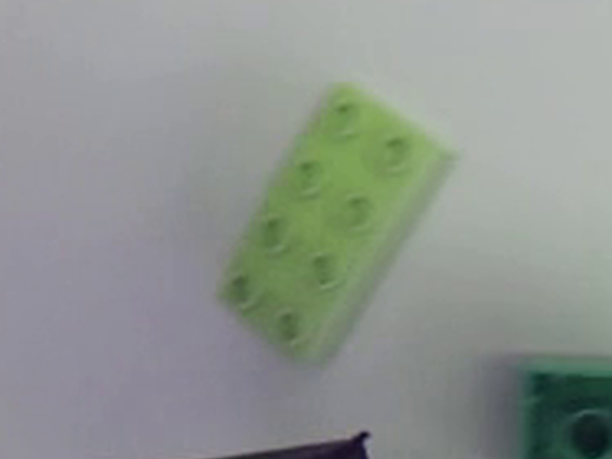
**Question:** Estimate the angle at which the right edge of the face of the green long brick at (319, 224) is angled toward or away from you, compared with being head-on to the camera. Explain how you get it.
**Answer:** Normal (right, down, forward): (-0.44, -0.05, -0.89)
Result: 25 degrees toward me.

